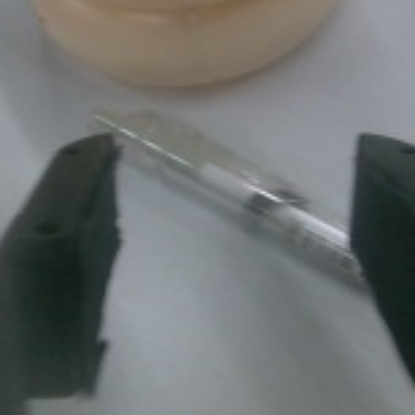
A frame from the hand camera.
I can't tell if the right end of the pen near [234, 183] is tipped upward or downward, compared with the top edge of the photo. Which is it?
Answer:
Down.
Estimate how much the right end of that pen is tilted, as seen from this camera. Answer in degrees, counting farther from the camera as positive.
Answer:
-18
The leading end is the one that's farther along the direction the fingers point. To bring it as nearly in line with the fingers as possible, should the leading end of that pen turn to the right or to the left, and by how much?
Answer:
Turn it right by 57 degrees.
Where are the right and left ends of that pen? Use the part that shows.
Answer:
[377, 265] and [99, 105]
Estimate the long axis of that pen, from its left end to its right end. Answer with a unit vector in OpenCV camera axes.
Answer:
x=0.81, y=0.49, z=-0.31
